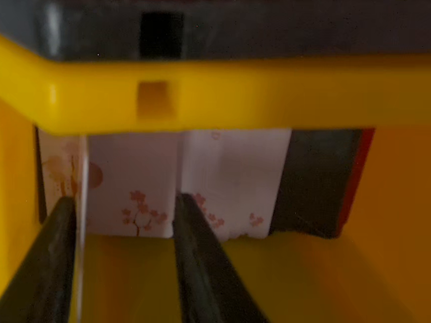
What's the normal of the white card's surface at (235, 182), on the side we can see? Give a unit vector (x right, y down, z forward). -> [0.27, 0.61, -0.75]
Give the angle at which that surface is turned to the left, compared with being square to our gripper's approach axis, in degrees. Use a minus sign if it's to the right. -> -4
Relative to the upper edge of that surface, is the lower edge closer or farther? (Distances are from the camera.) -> Farther.
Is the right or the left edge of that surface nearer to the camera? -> The left edge.
